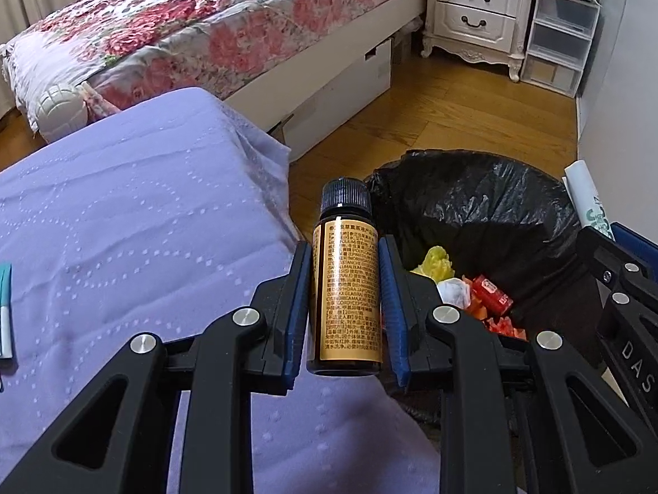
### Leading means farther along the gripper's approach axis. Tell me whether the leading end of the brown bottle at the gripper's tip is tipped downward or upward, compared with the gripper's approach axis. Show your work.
Ends: upper x=345, y=177; lower x=346, y=375
Axis, lower to upper (right, down, forward): (0.02, -0.89, 0.45)
Fingers: (0.03, -0.48, 0.88)
Result: Up.

